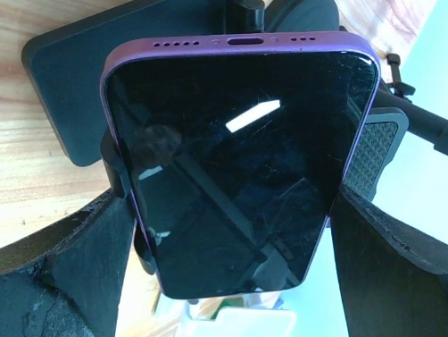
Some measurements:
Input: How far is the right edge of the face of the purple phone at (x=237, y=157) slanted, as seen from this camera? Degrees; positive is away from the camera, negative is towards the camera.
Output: 7
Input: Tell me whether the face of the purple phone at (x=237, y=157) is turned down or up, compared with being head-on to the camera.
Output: Down.
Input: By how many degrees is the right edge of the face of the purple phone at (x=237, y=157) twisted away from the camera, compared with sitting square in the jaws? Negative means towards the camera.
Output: 5
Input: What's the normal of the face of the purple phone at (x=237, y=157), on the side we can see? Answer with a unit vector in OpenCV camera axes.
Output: (0.06, 0.70, -0.71)
